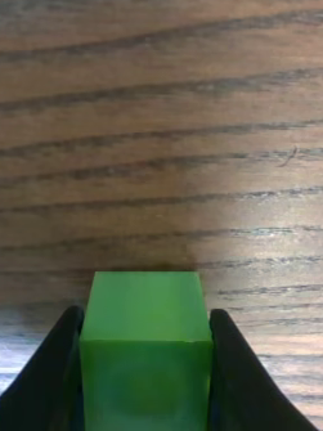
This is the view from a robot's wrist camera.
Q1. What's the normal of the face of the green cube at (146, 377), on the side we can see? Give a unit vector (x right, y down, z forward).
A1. [0.03, 0.27, -0.96]

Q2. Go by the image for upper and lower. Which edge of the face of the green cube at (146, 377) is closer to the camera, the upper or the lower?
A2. upper

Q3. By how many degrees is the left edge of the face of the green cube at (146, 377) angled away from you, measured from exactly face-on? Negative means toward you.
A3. 0

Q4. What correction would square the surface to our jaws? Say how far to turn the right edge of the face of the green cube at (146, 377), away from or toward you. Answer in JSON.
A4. {"turn": "none", "degrees": 0}

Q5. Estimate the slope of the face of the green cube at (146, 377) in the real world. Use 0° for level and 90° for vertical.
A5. 4°

